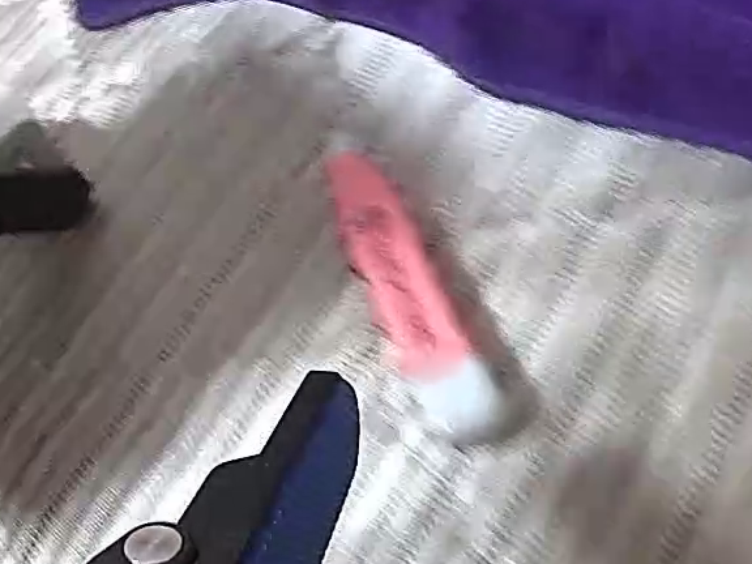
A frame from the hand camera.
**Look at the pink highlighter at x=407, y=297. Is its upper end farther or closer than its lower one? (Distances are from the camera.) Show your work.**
Ends: upper x=340, y=148; lower x=478, y=444
Axis, lower to upper (right, down, forward): [-0.33, -0.76, 0.56]
Result: Farther

